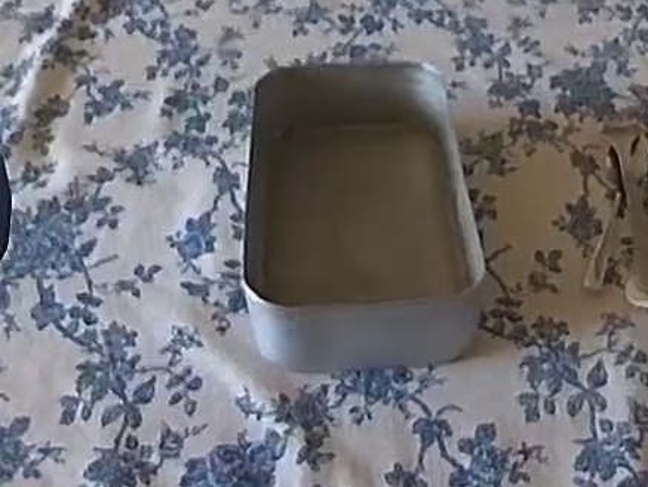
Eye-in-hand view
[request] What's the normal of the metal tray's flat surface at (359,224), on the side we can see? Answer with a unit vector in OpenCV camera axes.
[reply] x=-0.04, y=-0.69, z=-0.73
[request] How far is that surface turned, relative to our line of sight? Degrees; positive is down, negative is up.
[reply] -45
